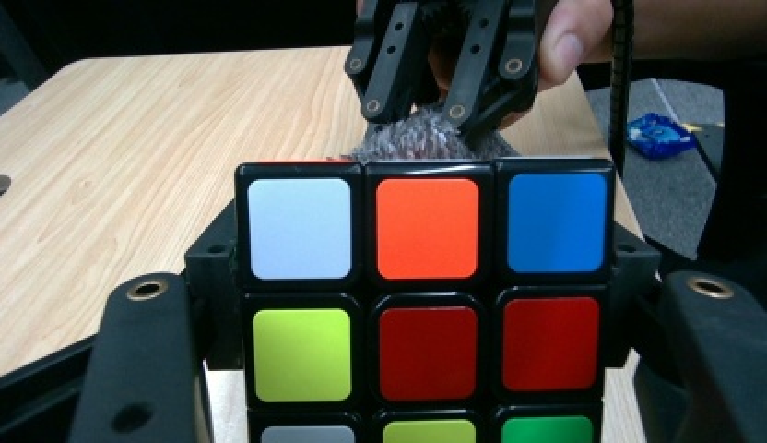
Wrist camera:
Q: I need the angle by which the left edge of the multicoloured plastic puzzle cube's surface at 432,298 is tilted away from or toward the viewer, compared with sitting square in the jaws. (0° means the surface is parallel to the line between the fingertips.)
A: 1° away
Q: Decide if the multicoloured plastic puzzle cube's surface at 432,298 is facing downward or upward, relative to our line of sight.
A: down
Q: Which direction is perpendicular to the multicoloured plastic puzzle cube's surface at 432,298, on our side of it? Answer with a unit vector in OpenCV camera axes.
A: x=0.01, y=0.13, z=-0.99
